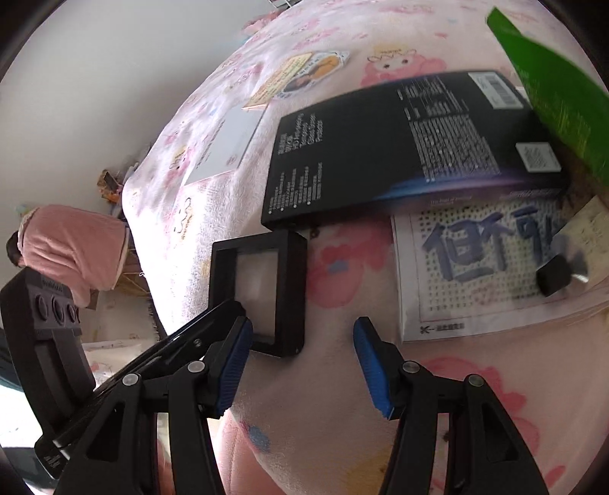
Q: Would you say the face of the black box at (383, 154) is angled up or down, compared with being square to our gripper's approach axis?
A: Up
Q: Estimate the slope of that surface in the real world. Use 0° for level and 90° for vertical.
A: 4°
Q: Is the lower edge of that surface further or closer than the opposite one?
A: Closer
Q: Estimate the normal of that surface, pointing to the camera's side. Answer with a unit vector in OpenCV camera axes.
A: x=-0.50, y=-0.30, z=-0.81
